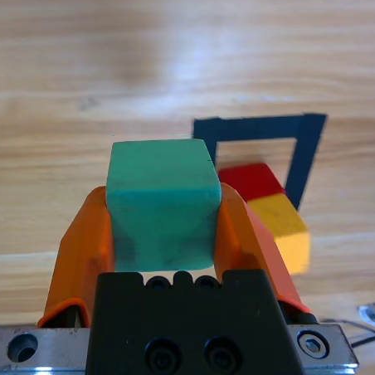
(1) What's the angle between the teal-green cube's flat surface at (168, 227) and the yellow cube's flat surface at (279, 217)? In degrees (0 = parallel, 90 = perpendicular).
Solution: 84°
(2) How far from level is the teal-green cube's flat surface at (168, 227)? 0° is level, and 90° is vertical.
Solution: 2°
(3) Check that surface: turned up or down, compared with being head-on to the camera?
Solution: down
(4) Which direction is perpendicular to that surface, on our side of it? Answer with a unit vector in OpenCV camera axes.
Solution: [0.12, 0.56, -0.82]
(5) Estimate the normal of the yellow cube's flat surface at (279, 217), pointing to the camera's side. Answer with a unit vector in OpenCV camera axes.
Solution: [-0.09, -0.75, -0.66]
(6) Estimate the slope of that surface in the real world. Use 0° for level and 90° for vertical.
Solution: 85°
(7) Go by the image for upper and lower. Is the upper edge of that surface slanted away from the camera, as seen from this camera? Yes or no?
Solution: yes
